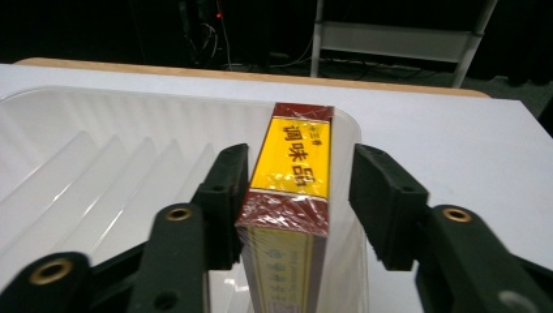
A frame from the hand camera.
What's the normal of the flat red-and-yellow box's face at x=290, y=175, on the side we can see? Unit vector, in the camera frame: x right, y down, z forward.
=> (0.00, -0.70, -0.72)
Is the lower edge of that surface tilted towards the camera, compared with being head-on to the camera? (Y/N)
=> Y
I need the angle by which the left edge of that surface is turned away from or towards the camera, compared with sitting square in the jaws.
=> Away by 1 deg.
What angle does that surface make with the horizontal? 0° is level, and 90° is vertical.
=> 4 deg.
